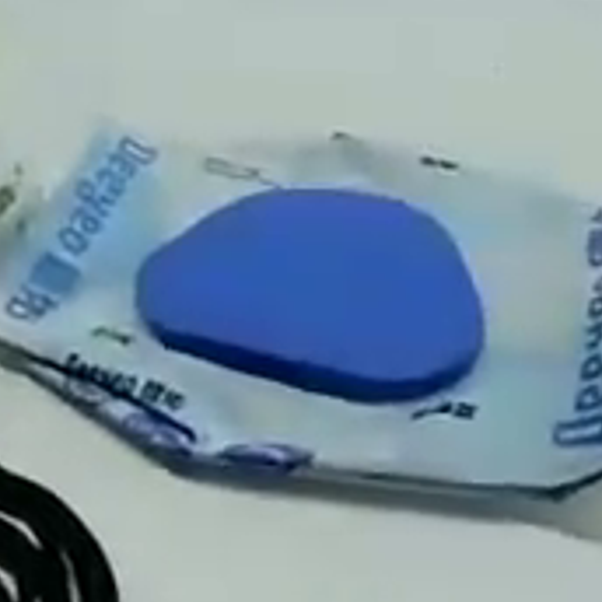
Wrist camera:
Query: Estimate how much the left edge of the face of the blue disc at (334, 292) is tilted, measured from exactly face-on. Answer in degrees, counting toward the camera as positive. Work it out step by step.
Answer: Normal (right, down, forward): [-0.16, -0.66, -0.73]
Result: -10
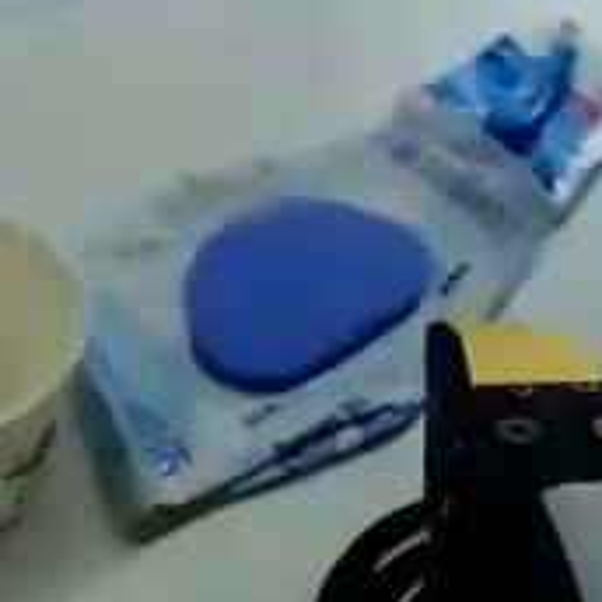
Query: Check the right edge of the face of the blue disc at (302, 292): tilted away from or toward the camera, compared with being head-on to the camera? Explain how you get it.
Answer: Normal (right, down, forward): [0.26, -0.61, -0.75]
Result: Away from the camera
